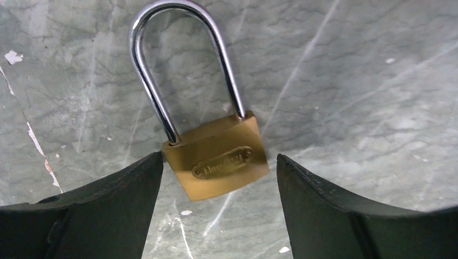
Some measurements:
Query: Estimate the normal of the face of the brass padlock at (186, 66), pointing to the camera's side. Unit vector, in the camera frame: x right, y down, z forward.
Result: [0.09, 0.50, -0.86]
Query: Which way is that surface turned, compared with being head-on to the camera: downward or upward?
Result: Down
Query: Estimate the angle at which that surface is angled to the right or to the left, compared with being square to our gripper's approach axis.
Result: Right by 6 deg
